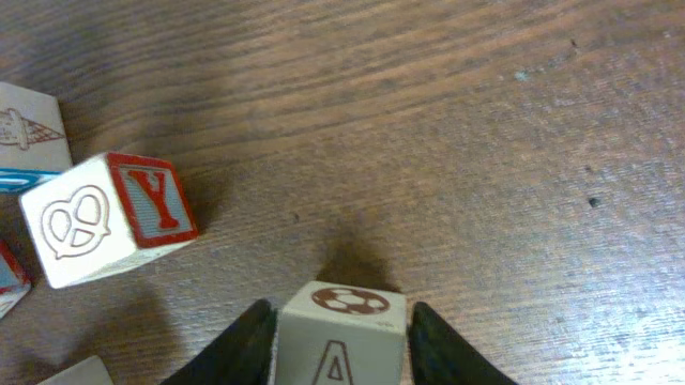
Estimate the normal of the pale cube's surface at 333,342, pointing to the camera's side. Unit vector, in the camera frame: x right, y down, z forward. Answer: x=-0.10, y=-0.05, z=-0.99
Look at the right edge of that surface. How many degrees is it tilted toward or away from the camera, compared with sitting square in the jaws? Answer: toward by 6°
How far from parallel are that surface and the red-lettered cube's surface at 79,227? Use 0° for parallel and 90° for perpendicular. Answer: 4°
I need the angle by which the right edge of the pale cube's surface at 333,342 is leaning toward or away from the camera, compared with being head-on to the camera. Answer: toward by 8°
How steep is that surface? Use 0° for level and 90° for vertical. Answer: 4°
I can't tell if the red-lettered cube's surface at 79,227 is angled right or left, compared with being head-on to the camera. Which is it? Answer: left
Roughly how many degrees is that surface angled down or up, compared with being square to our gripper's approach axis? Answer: up by 24°
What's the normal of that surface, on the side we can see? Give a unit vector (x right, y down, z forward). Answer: x=-0.15, y=0.01, z=-0.99
